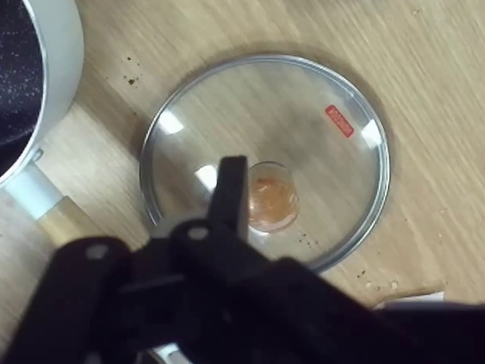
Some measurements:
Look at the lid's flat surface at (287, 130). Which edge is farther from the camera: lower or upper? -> lower
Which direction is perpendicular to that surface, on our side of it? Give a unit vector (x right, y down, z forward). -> (0.01, 0.40, -0.92)
